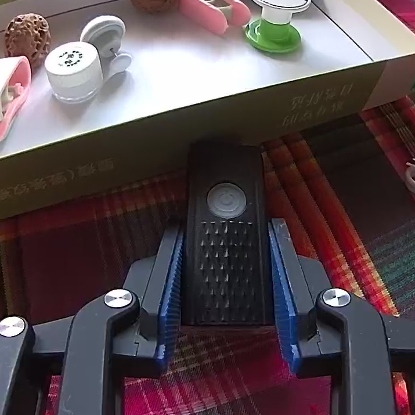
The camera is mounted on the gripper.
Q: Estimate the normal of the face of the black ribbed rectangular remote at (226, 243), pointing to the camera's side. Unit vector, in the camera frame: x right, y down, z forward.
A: [0.03, -0.41, -0.91]
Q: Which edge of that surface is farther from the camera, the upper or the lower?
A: Upper.
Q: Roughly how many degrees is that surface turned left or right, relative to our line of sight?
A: 5 deg right.
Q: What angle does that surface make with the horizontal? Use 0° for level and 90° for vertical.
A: 3 deg.
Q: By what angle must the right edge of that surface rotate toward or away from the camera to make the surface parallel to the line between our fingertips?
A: Turn it 3 deg toward the camera.
